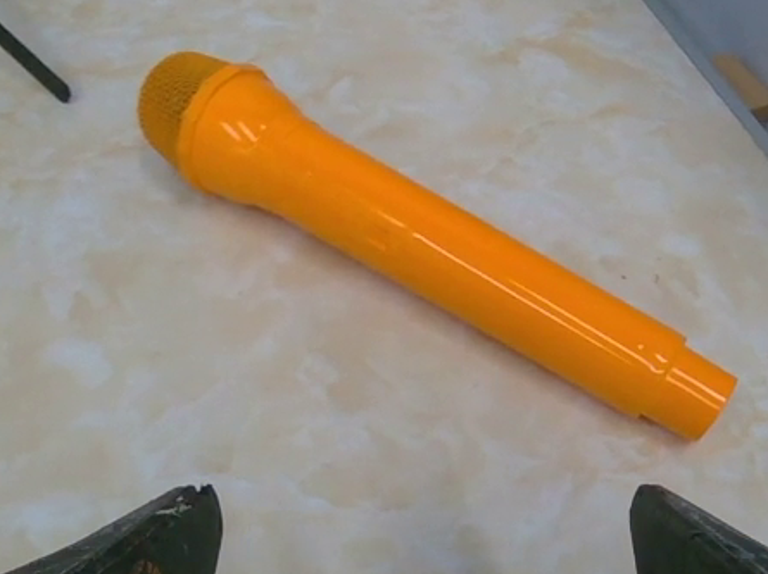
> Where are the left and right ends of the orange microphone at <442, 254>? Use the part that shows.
<144, 79> and <718, 418>
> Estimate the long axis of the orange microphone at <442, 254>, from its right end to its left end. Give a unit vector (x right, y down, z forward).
[-0.82, -0.49, 0.30]
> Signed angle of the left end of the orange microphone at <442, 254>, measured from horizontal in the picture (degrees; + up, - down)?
31
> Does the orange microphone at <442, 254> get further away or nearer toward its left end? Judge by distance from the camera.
further away
